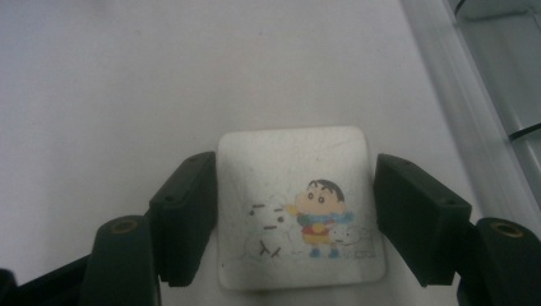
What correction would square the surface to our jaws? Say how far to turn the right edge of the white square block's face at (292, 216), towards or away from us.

turn it away from us by 1°

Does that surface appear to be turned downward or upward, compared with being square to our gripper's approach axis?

upward

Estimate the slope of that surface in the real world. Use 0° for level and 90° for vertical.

1°

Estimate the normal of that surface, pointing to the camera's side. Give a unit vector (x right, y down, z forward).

(-0.01, -0.25, -0.97)

